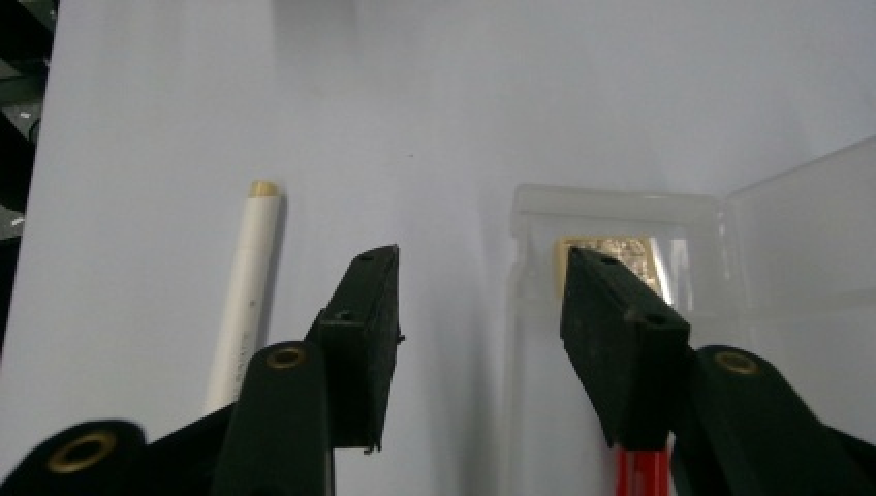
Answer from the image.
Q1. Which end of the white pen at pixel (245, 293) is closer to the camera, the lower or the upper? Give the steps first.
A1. Ends: upper (269, 182); lower (220, 413)
Axis, lower to upper (right, down, forward): x=0.06, y=-0.94, z=0.34
Result: The lower end.

